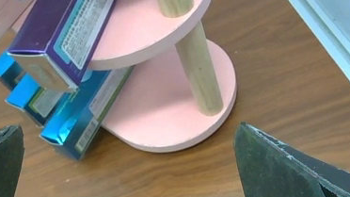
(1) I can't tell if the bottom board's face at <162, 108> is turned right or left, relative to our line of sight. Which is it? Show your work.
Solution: Normal (right, down, forward): x=-0.25, y=-0.55, z=-0.80
Result: Left.
